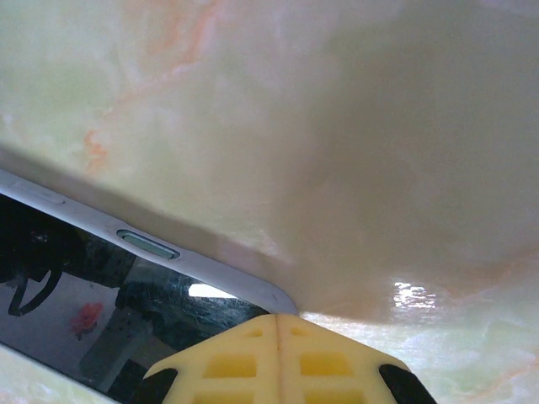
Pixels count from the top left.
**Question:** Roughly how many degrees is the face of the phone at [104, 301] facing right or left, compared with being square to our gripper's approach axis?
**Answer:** 15° left.

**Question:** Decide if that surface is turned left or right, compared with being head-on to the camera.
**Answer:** Left.

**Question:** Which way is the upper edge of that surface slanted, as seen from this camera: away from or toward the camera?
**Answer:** Toward.

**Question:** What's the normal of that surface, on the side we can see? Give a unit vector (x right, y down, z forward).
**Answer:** (-0.27, 0.30, -0.92)

